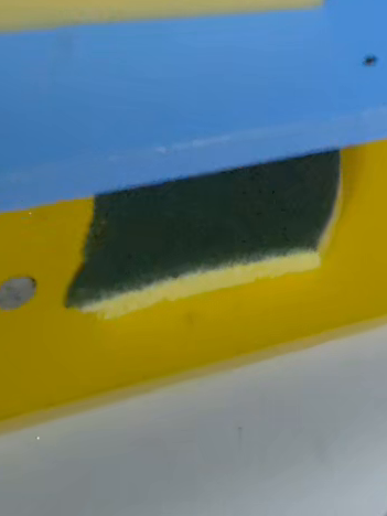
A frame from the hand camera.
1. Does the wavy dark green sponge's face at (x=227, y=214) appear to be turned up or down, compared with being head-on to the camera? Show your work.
Normal (right, down, forward): (-0.25, -0.22, -0.94)
Result: Up
